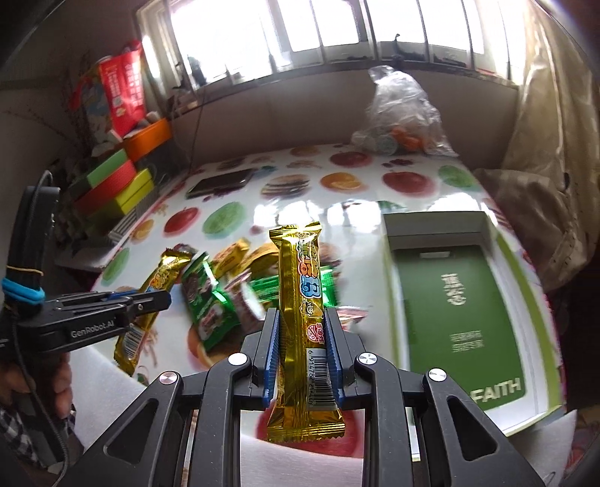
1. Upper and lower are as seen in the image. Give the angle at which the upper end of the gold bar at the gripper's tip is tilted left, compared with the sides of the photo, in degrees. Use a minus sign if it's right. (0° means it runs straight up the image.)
2
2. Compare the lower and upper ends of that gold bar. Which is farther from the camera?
Upper
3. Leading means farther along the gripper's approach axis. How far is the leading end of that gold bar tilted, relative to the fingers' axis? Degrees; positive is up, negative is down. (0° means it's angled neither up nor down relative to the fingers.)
40
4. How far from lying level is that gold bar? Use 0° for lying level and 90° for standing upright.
11 degrees
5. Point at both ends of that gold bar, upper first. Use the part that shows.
column 298, row 222 and column 306, row 443
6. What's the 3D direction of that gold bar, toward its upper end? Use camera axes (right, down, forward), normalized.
x=-0.03, y=-0.79, z=0.61
